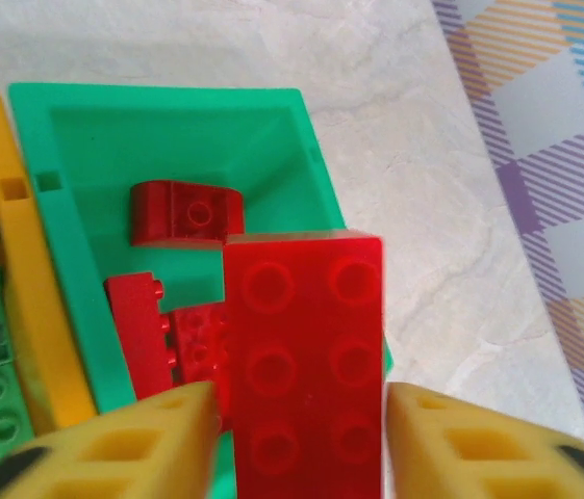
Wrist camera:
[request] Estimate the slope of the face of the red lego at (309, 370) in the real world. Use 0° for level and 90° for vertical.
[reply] 34°
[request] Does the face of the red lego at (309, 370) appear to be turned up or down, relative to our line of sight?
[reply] down
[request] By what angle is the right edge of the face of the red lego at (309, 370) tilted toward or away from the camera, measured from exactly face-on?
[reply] 7° away from the camera
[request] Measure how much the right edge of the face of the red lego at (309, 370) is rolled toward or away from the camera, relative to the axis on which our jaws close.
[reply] 5° away from the camera
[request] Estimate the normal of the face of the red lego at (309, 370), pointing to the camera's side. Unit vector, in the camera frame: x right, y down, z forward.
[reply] [0.07, 0.11, -0.99]
